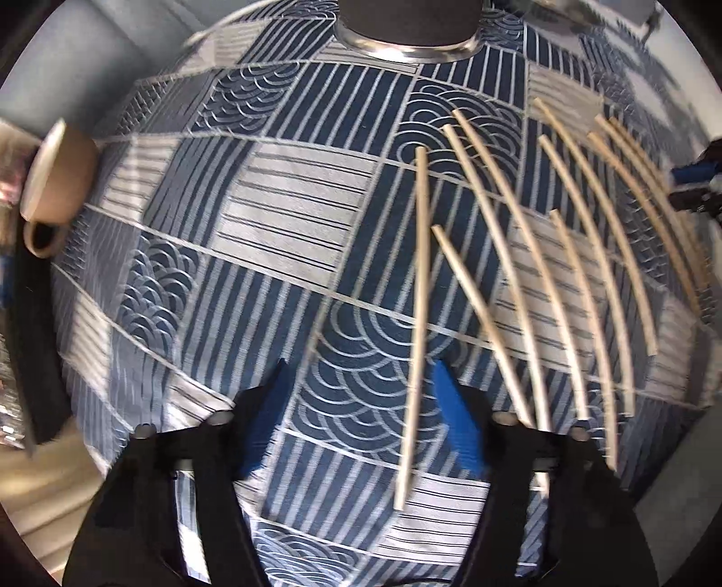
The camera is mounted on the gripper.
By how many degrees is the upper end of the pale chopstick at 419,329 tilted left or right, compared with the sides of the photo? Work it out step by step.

Ends: upper 421,146; lower 398,510
Result: Right by 4°

